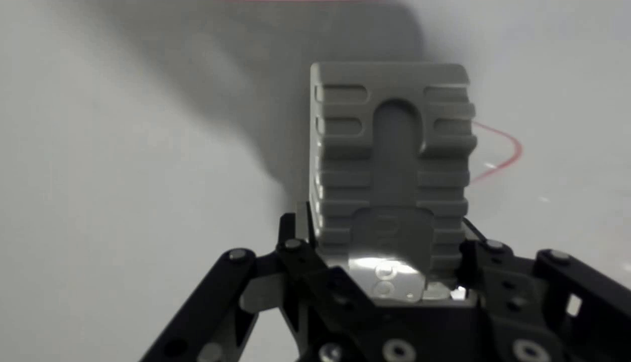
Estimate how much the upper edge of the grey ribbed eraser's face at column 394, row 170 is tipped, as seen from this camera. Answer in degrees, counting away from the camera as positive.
-5
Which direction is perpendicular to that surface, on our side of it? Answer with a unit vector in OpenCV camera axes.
x=0.07, y=0.12, z=-0.99
